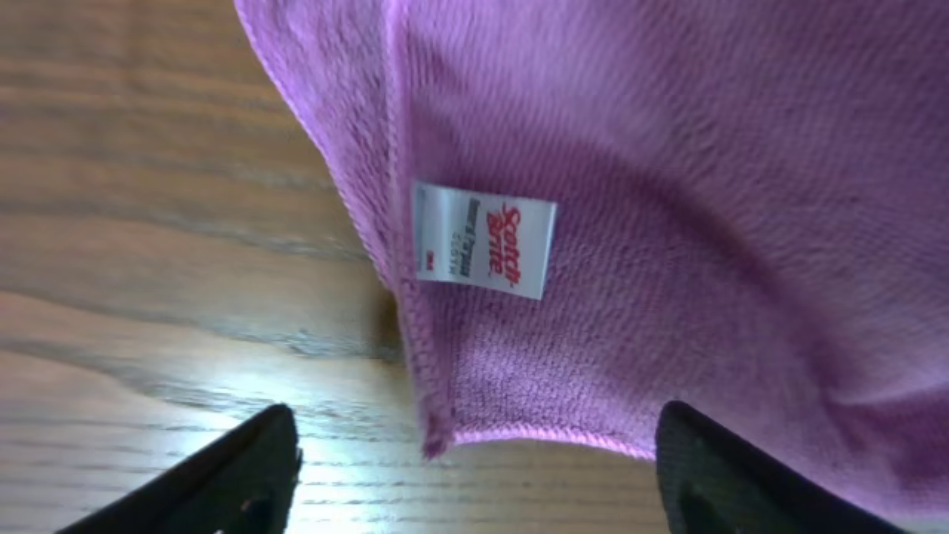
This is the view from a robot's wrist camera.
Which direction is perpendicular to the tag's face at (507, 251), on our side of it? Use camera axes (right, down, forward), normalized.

(-0.28, 0.13, -0.95)

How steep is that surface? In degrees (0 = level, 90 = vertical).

18 degrees

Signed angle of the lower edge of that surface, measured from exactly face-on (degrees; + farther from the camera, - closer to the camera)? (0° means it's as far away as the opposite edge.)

6

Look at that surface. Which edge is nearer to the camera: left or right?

the right edge

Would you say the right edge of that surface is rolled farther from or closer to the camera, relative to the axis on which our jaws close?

closer to the camera

